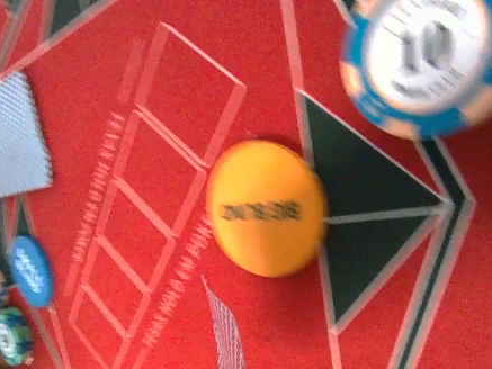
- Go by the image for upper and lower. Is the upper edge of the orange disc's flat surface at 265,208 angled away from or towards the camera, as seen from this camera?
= towards the camera
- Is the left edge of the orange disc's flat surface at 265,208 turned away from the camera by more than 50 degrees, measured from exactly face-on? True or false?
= false
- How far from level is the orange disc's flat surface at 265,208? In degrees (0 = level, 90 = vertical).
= 1 degree
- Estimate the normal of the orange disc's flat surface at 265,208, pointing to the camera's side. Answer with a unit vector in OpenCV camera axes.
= (-0.61, 0.10, -0.79)
